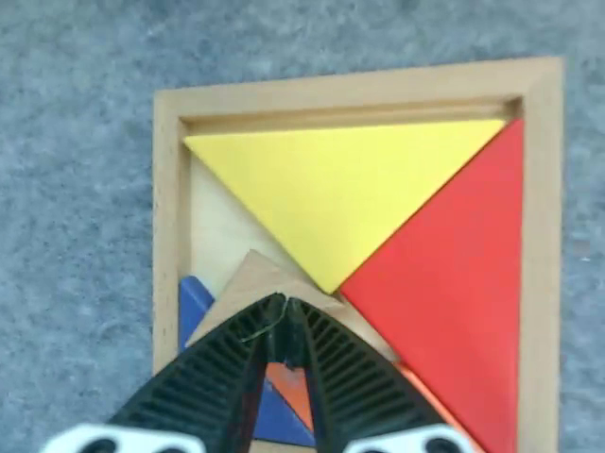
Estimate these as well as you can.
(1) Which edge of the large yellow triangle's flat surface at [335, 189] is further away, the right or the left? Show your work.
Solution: Normal (right, down, forward): (-0.27, -0.02, -0.96)
Result: Left
